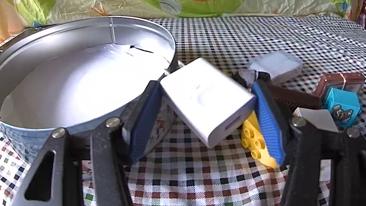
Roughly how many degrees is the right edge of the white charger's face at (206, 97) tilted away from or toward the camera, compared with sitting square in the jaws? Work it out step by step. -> Normal (right, down, forward): [-0.18, -0.53, -0.83]
Line between the fingertips: [0.99, 0.02, -0.10]
Result: 6 deg toward
